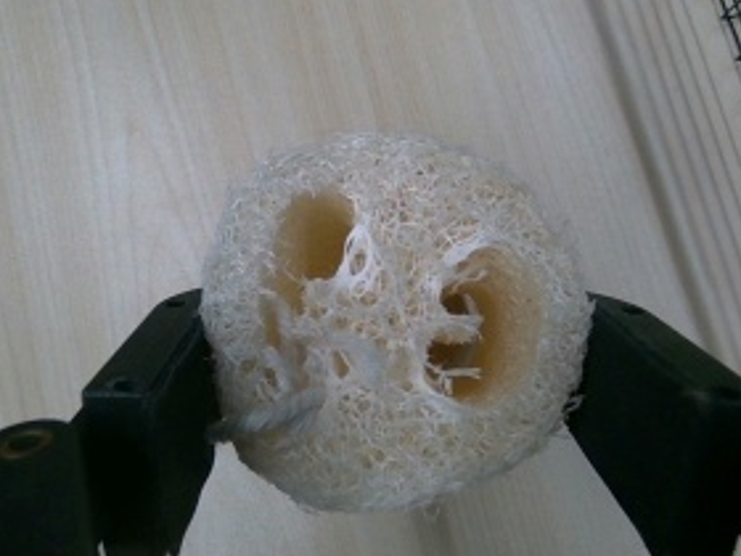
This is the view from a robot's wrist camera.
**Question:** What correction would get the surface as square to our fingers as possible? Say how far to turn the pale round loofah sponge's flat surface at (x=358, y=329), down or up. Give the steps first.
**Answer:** Normal (right, down, forward): [0.03, -0.12, -0.99]
Fingers: [-0.06, -0.30, 0.95]
Result: Turn it 24° down.

